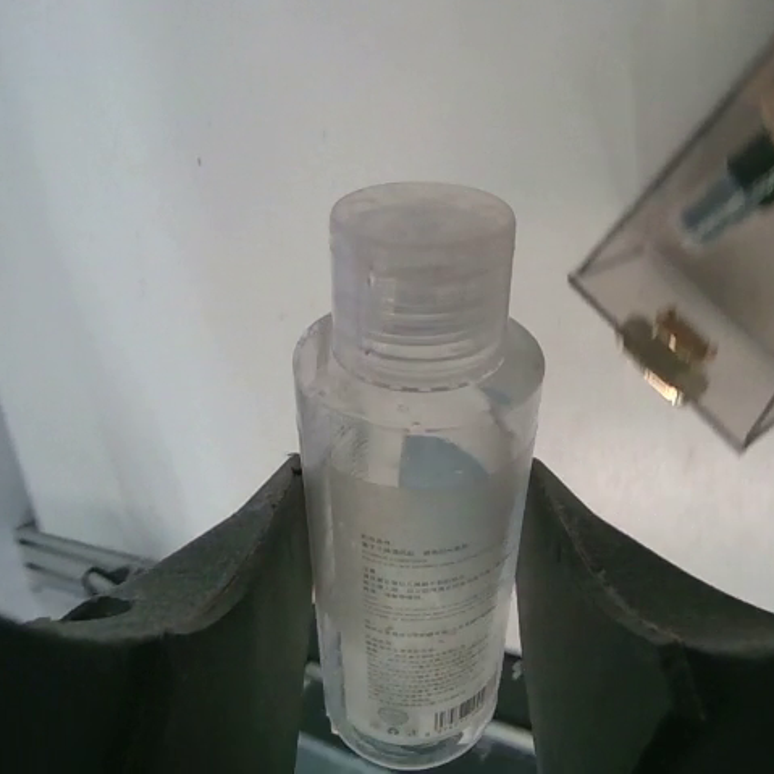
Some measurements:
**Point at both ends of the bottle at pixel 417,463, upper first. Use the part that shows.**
425,183 and 408,768

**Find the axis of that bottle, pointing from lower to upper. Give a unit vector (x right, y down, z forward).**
(0.00, -0.89, -0.46)

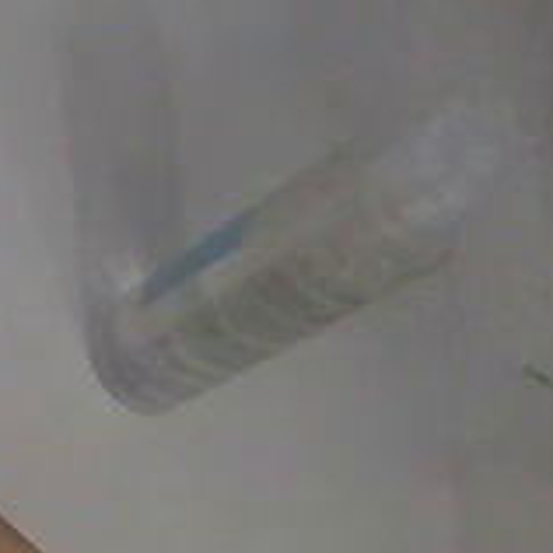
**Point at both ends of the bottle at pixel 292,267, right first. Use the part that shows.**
516,131 and 103,381

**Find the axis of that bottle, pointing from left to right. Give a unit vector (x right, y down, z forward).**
(0.74, -0.45, -0.50)

